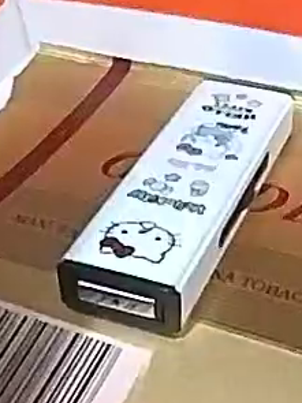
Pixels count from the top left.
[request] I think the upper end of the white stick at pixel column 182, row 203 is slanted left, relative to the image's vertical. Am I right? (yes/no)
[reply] No.
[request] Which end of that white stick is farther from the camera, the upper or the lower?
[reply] Upper.
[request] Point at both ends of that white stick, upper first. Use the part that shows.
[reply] column 264, row 77 and column 99, row 329
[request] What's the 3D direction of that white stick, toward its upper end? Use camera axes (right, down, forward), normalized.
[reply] (0.40, -0.58, 0.71)
